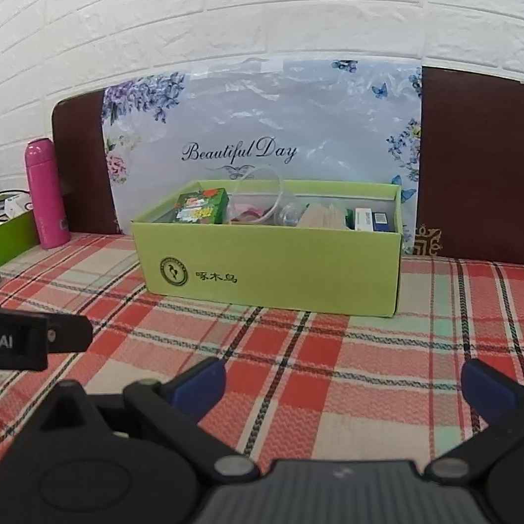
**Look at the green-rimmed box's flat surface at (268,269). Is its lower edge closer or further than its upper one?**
Further

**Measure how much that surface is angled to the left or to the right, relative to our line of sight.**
20° left

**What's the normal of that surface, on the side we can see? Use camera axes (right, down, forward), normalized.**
(-0.32, 0.47, -0.82)

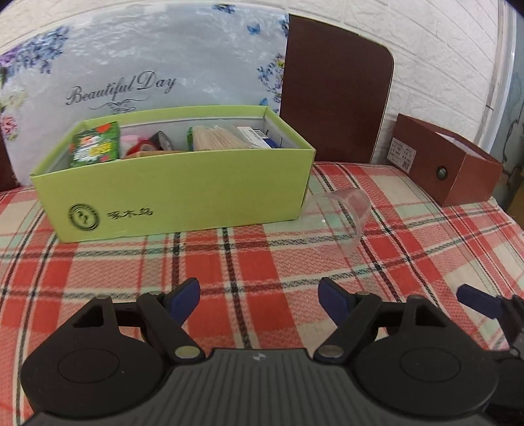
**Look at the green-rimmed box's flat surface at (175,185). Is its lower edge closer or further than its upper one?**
Further

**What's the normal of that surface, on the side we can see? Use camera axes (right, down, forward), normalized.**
(0.27, 0.64, -0.72)

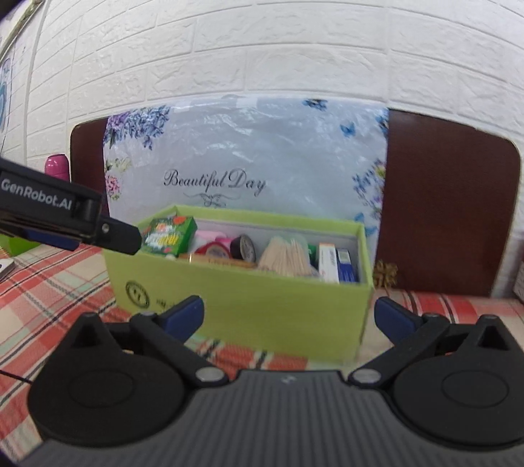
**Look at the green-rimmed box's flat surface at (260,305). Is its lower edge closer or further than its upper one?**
Further

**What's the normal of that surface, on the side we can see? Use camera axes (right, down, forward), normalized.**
(-0.30, 0.37, -0.88)

